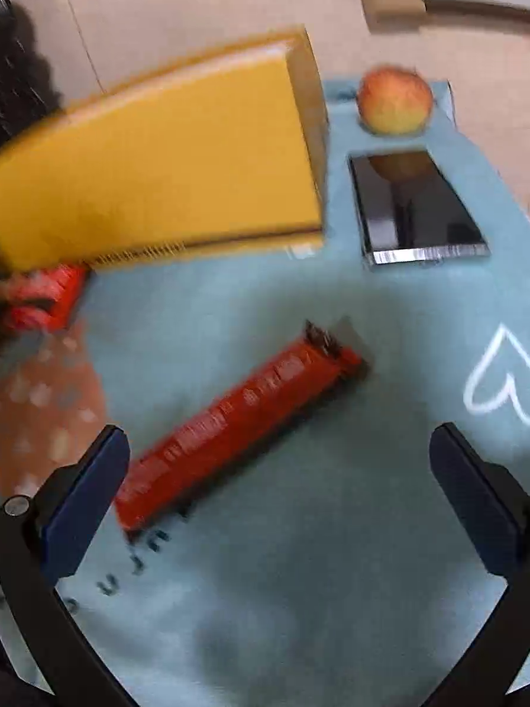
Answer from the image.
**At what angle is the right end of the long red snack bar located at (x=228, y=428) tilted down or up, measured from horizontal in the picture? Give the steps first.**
Ends: right (x=342, y=335); left (x=113, y=516)
Result: 38° up.

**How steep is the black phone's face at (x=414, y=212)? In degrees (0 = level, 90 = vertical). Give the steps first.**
Normal (right, down, forward): (-0.27, -0.60, -0.75)
Up: (-0.25, -0.59, -0.76)
Result: 1°.

